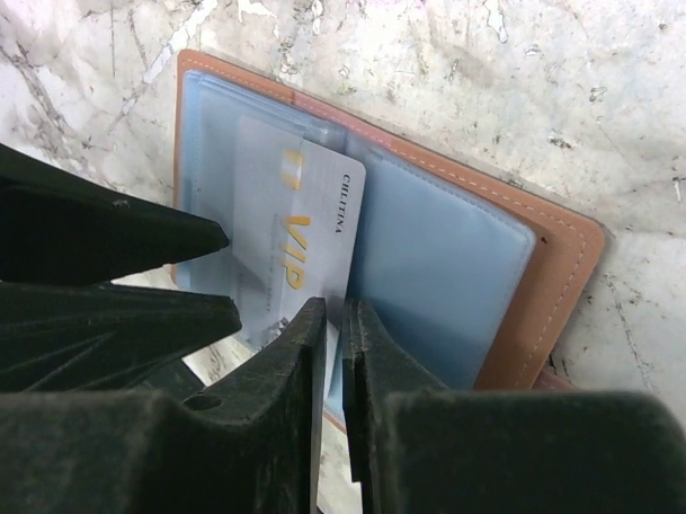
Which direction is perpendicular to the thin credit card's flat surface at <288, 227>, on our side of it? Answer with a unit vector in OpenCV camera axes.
(-0.66, 0.26, -0.71)
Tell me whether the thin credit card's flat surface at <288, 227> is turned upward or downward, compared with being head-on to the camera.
down
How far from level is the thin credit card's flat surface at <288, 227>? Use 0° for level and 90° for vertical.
1°
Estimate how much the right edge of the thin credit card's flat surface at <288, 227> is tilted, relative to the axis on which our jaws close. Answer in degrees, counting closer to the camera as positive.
40
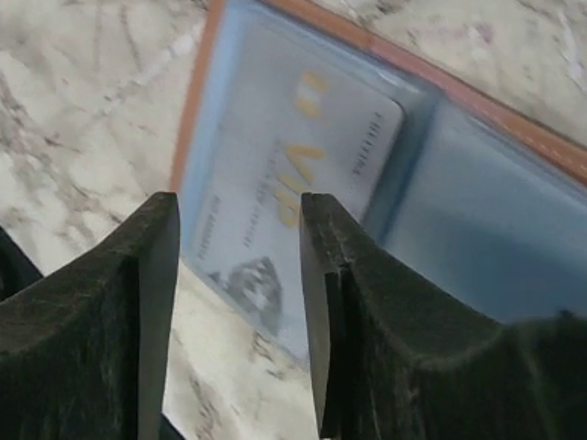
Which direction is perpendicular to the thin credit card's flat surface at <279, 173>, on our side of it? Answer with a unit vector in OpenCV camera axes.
(-0.64, 0.23, -0.73)
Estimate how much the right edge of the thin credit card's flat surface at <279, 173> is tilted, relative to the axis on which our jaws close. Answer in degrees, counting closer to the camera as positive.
42
